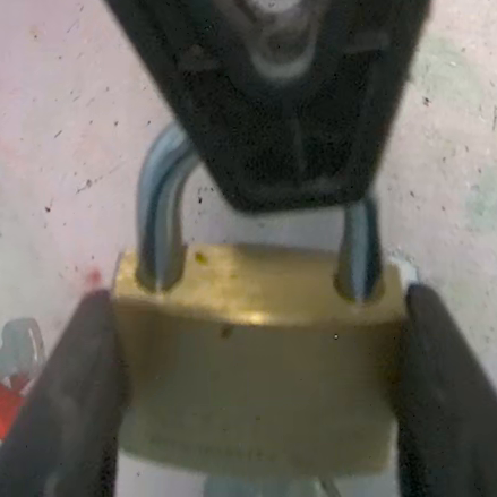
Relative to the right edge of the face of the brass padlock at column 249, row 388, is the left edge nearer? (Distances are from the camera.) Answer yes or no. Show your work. Normal (right, down, forward): x=-0.12, y=0.52, z=-0.84
Result: no
